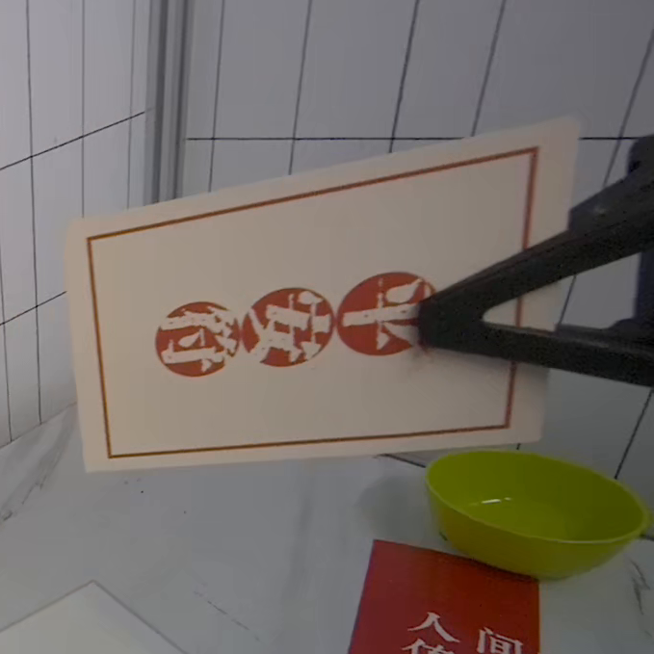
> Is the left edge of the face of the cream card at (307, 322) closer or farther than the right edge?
Closer
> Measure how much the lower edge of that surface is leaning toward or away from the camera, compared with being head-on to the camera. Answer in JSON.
{"direction": "away", "degrees": 14}
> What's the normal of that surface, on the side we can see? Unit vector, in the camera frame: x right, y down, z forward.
[0.40, 0.22, -0.89]
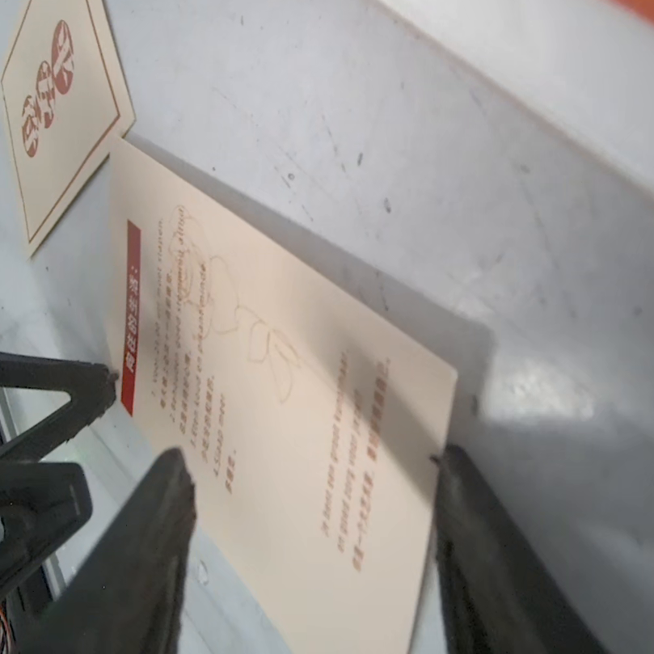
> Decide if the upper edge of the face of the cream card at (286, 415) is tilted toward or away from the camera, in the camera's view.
Toward
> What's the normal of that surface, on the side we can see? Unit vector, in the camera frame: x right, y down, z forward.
[-0.71, 0.23, -0.67]
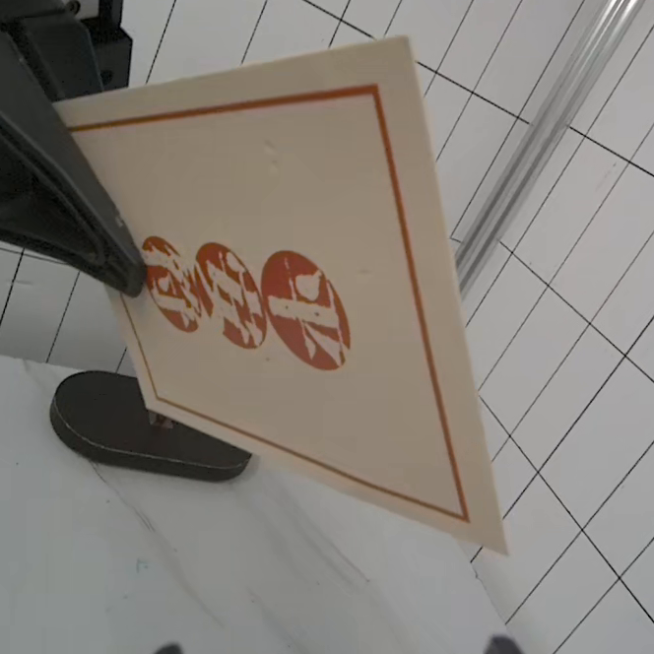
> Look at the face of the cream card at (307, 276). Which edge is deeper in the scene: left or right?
Left
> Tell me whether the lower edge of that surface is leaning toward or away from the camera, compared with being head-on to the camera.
Away
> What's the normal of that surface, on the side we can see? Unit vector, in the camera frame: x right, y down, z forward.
[-0.64, 0.41, -0.65]
